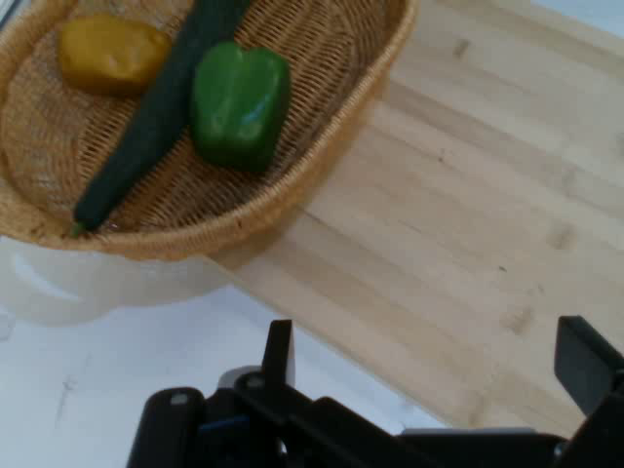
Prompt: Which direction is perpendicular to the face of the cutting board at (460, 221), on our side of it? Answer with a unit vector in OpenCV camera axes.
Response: (-0.07, -0.41, -0.91)

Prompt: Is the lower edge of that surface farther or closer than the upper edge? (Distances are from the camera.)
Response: closer

